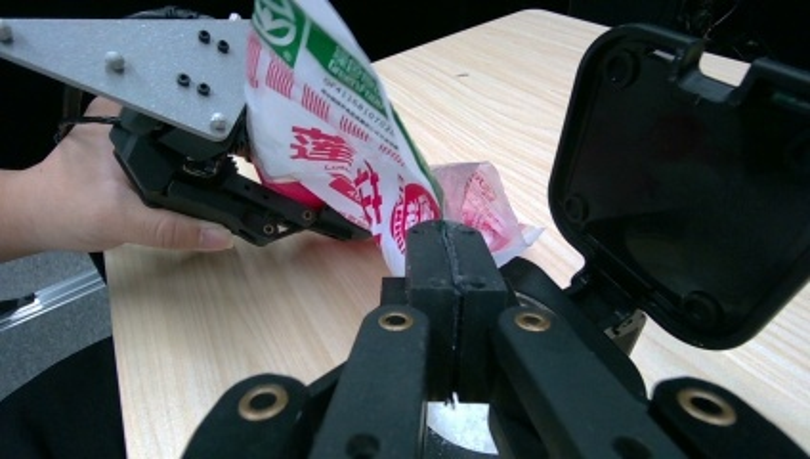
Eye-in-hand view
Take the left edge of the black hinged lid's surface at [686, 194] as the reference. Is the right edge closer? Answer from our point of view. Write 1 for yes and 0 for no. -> 1
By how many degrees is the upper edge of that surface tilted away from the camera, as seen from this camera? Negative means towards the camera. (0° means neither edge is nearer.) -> -18
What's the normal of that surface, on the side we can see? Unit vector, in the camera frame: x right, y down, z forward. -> [-0.92, 0.29, -0.28]
